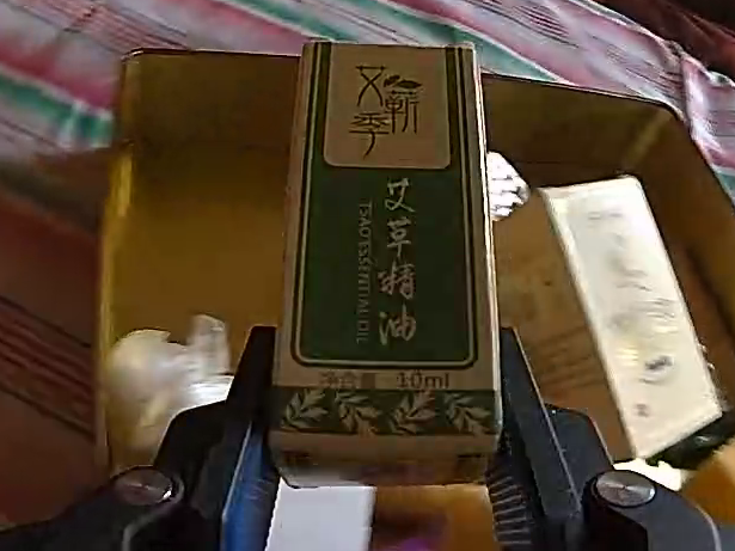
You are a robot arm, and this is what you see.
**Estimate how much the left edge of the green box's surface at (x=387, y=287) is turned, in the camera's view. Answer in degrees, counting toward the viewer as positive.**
2

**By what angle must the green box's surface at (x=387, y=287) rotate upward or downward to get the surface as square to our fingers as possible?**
Turn it 45° down

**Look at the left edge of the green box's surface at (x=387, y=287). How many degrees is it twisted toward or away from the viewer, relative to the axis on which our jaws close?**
1° toward

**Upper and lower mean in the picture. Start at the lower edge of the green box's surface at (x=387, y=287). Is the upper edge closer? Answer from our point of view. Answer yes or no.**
No

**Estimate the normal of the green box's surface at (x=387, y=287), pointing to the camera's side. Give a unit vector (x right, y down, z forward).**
[0.01, -0.35, -0.94]

